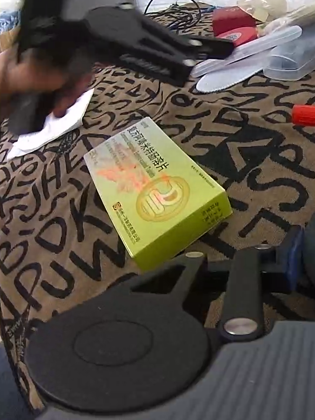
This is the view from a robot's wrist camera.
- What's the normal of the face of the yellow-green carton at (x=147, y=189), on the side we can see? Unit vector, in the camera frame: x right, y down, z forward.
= (-0.35, -0.66, -0.66)
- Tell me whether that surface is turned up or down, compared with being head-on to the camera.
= up
